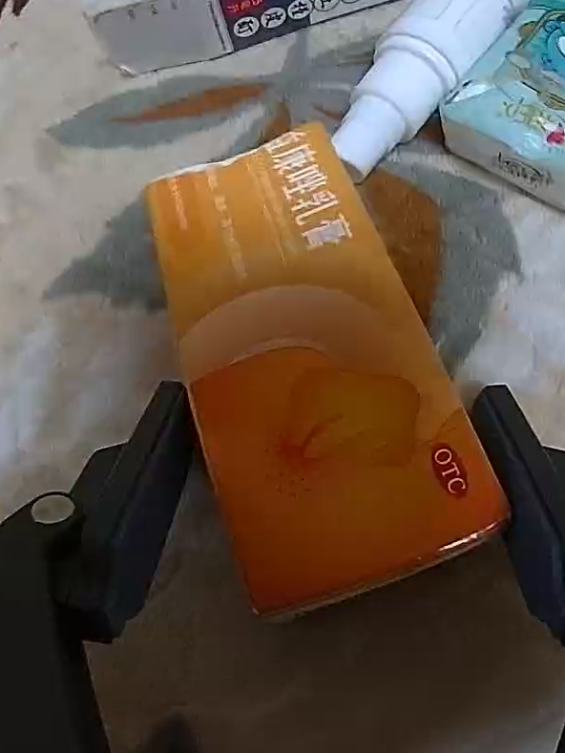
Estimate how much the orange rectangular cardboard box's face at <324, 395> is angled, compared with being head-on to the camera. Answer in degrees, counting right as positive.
-9
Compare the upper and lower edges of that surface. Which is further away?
upper
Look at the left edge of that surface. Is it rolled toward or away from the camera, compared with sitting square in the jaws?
away
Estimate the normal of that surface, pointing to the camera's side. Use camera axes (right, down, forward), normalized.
[-0.21, -0.38, -0.90]
